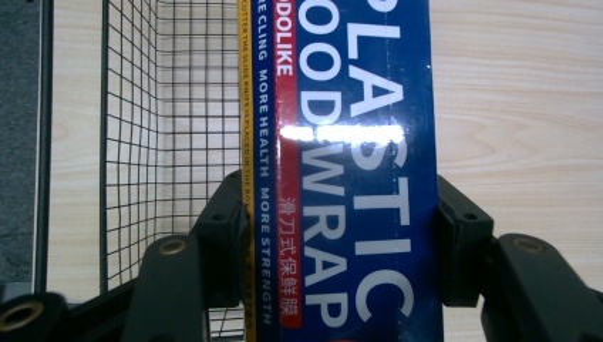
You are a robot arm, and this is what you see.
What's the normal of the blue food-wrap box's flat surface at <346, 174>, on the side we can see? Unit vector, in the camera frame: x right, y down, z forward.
[0.14, -0.08, -0.99]
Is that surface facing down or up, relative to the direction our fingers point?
Up
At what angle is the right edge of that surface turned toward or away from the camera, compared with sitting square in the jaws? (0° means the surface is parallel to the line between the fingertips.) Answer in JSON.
{"direction": "away", "degrees": 8}
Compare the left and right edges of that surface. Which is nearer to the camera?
Left
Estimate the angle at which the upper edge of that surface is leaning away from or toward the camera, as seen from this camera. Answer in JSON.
{"direction": "away", "degrees": 4}
